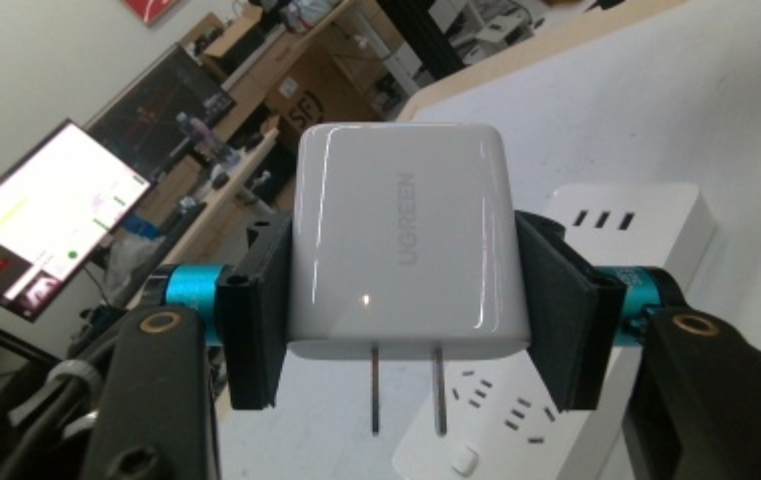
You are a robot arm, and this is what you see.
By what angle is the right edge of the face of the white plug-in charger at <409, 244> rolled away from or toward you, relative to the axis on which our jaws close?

toward by 1 degree

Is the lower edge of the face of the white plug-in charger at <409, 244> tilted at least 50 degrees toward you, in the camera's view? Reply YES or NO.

NO

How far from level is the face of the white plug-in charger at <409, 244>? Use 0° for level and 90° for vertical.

48 degrees

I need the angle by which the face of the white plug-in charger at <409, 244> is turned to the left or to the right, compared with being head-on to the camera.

right by 5 degrees

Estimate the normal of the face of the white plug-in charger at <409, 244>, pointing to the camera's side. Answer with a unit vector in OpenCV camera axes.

x=0.03, y=-0.44, z=-0.90

